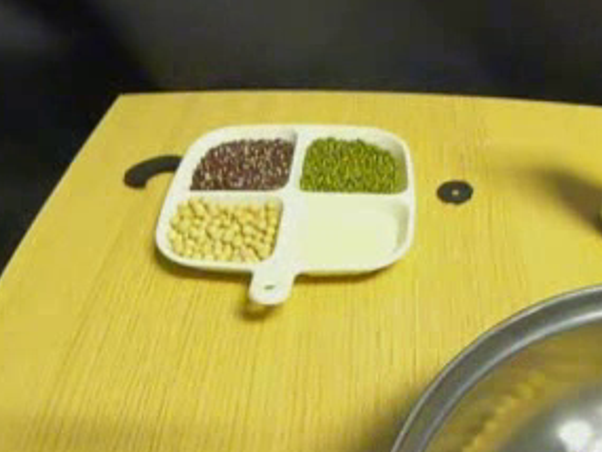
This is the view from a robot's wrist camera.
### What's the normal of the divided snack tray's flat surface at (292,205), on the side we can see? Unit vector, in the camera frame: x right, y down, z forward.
(-0.02, -0.76, -0.65)

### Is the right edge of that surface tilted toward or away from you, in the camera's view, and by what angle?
Toward by 3°.

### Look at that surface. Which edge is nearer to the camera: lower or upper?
Lower.

